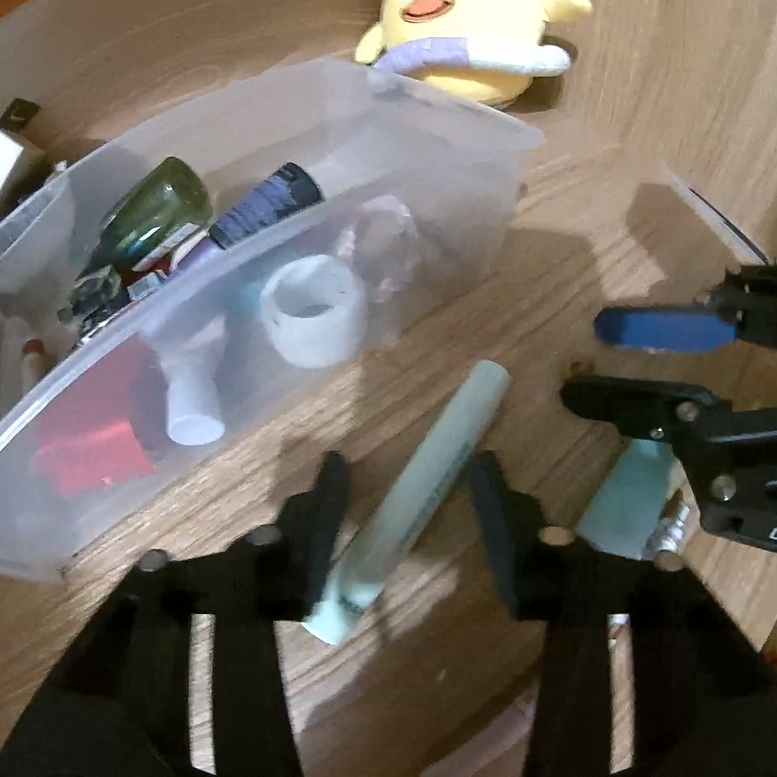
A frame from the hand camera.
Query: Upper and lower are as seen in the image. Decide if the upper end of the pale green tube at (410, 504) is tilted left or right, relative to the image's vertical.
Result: right
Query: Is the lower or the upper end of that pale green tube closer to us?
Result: lower
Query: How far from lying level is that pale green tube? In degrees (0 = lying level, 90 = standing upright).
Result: 2°
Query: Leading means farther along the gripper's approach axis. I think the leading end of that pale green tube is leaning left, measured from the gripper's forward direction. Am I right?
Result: no
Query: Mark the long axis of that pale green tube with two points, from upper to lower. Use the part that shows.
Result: (496, 363) and (317, 638)
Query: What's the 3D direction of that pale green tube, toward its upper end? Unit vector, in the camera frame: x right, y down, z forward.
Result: (0.55, -0.73, 0.41)
